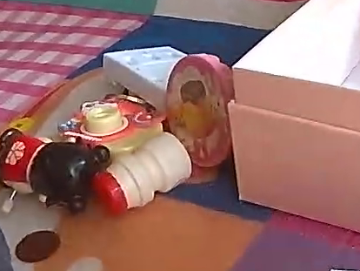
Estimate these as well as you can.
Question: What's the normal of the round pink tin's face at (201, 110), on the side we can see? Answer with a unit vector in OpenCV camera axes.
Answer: (-0.81, 0.14, -0.57)

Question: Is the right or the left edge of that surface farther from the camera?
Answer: the left edge

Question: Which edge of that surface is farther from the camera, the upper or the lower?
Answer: the lower edge

